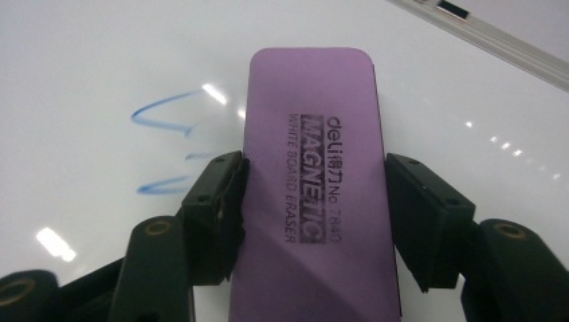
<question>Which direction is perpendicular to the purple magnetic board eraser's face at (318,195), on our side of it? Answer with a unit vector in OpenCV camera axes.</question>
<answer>x=-0.04, y=-0.33, z=-0.94</answer>
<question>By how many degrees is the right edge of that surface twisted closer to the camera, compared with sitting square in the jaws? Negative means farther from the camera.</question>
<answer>3</answer>
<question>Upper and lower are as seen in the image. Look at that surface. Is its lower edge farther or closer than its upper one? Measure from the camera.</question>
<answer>closer</answer>
